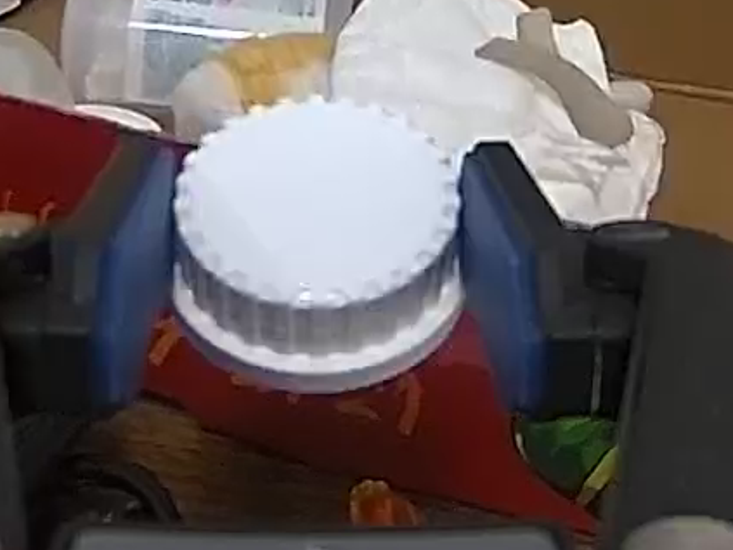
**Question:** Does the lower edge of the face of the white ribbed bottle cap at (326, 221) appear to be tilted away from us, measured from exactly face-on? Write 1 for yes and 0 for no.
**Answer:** 0

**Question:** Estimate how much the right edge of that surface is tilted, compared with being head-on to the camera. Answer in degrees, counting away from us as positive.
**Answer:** 1

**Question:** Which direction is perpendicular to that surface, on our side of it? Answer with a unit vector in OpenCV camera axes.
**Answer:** (0.03, -0.59, -0.81)

